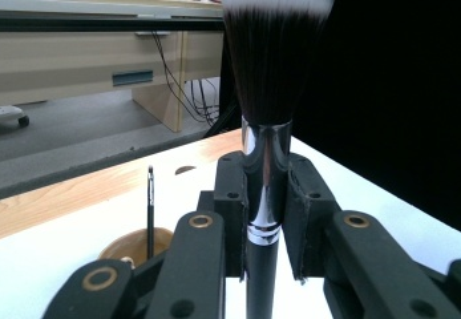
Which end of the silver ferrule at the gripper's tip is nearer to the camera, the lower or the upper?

The upper end.

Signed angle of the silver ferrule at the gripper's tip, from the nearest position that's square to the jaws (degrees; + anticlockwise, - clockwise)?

4

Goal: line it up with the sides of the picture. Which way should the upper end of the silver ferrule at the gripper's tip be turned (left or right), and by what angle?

Turn it 1° right.

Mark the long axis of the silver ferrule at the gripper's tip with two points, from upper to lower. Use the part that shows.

(264, 118) and (266, 245)

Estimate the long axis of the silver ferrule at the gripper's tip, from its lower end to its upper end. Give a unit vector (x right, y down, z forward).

[-0.07, -0.91, -0.42]

